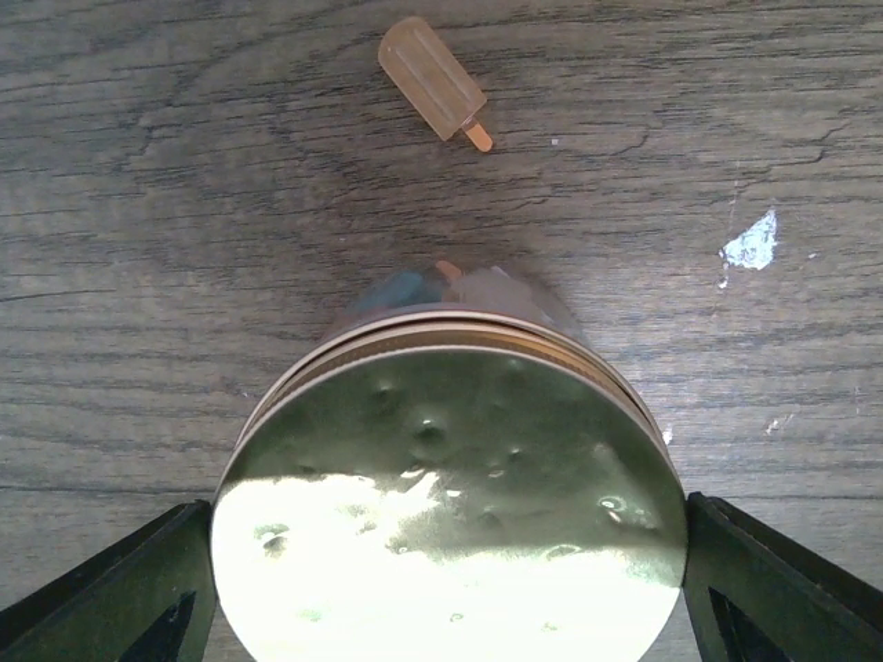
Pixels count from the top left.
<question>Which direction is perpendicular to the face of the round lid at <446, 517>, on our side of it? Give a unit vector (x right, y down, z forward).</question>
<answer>(0.00, 0.25, -0.97)</answer>
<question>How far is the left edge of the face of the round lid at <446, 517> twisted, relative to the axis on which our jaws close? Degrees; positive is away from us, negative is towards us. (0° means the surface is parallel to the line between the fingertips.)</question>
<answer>-1</answer>
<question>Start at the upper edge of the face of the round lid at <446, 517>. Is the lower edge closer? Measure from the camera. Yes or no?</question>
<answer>No.</answer>
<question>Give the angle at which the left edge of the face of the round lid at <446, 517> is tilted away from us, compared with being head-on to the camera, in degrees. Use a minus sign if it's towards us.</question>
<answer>-1</answer>
